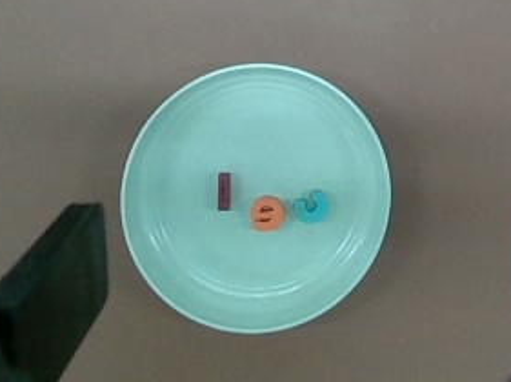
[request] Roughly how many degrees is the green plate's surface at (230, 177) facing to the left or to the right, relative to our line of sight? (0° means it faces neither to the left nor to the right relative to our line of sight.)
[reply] 5° left
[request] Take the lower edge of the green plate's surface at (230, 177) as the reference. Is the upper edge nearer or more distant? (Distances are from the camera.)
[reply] nearer
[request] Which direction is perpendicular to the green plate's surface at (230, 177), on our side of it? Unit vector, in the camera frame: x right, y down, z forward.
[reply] x=-0.04, y=0.26, z=-0.97
